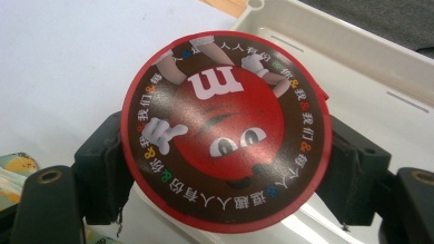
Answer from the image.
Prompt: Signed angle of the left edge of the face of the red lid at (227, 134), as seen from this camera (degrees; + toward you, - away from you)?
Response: 6

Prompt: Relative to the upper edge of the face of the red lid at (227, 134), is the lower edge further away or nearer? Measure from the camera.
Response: Nearer.

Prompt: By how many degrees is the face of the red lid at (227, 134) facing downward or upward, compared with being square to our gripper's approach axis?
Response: Up by 36 deg.

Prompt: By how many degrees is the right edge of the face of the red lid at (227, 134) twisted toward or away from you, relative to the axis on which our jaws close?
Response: Toward by 1 deg.

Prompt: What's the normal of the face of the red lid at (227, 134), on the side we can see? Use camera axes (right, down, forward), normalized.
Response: x=0.07, y=-0.27, z=-0.96

